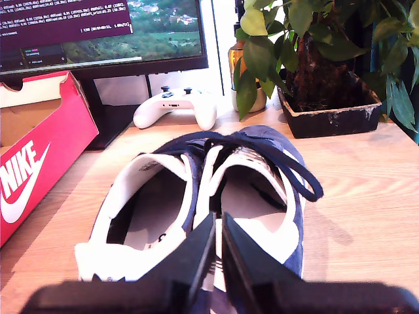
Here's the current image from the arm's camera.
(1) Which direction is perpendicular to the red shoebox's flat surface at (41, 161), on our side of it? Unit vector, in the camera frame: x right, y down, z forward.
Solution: x=0.99, y=-0.08, z=-0.13
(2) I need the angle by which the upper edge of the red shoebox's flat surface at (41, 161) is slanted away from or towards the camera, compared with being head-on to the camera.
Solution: 8° away from the camera
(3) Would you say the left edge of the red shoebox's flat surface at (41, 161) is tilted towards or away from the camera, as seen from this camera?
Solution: towards the camera
